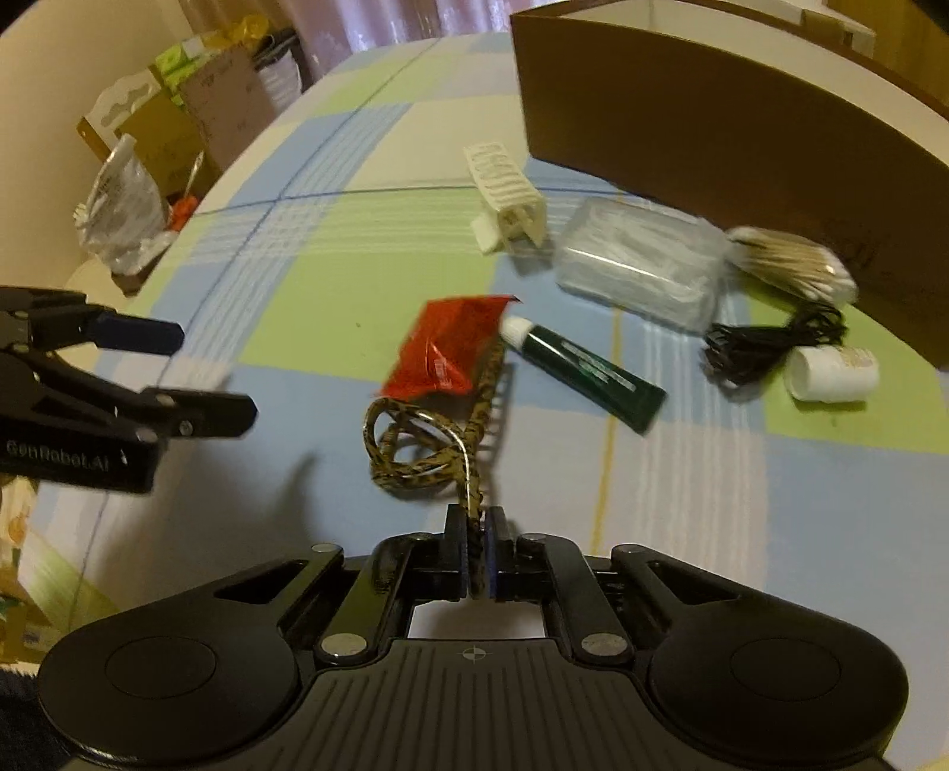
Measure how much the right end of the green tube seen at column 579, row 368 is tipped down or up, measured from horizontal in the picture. down by 32°
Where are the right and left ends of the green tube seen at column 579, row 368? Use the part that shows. column 655, row 416 and column 501, row 322
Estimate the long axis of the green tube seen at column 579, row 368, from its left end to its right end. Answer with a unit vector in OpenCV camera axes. [0.81, 0.52, -0.29]
